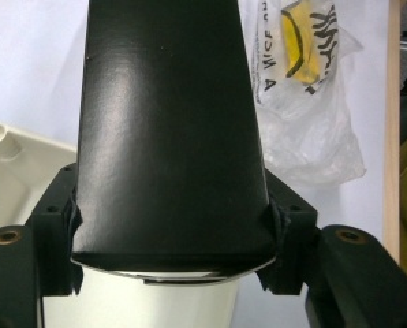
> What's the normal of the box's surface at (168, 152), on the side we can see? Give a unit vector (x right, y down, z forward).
(0.18, -0.36, -0.92)
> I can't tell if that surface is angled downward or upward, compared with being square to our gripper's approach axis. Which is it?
Up.
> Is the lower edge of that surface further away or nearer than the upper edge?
Nearer.
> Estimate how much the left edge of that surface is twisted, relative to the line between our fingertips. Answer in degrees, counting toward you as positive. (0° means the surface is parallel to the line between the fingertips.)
-2
